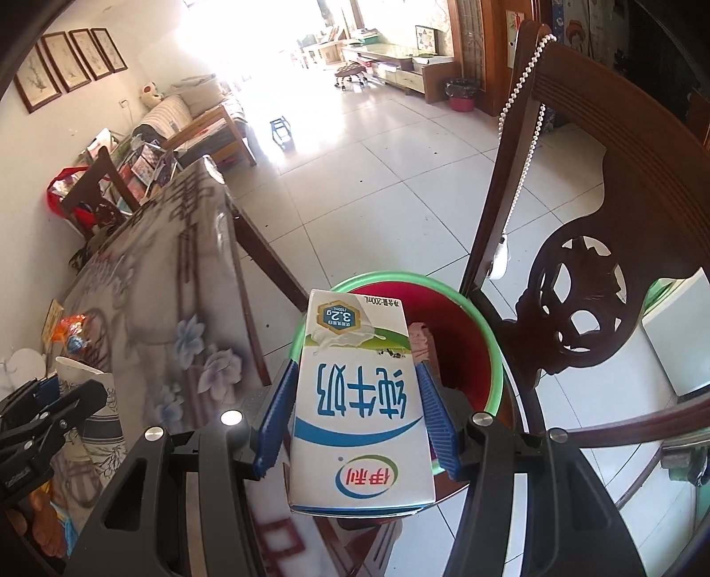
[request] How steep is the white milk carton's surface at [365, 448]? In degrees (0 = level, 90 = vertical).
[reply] 24 degrees.
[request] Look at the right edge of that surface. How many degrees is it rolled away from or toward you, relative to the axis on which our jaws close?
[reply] 9 degrees away.
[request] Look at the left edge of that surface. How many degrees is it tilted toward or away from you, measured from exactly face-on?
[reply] 11 degrees toward.
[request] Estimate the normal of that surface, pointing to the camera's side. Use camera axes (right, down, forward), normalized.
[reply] x=0.16, y=-0.62, z=-0.77
